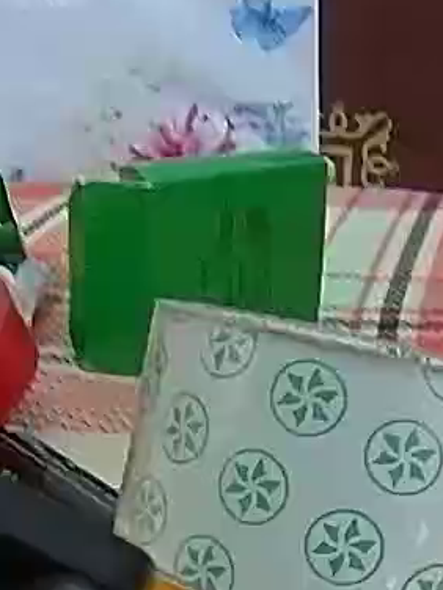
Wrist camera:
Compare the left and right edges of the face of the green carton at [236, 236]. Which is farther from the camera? Right.
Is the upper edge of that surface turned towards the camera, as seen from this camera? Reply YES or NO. YES
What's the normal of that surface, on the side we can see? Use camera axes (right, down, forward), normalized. [0.47, 0.30, -0.83]
